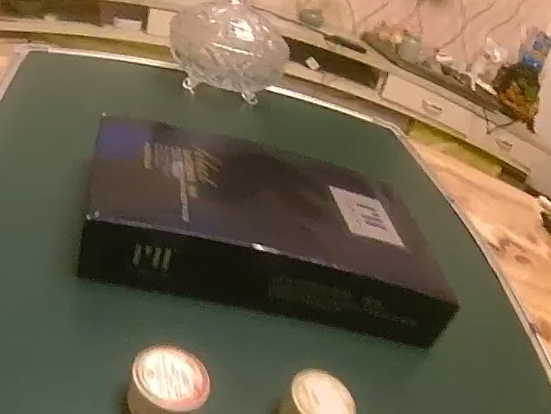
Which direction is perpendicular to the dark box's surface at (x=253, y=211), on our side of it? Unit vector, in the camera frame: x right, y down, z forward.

x=0.33, y=-0.82, z=-0.47

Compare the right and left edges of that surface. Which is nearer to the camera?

the left edge

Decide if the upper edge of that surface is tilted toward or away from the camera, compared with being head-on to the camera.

away from the camera

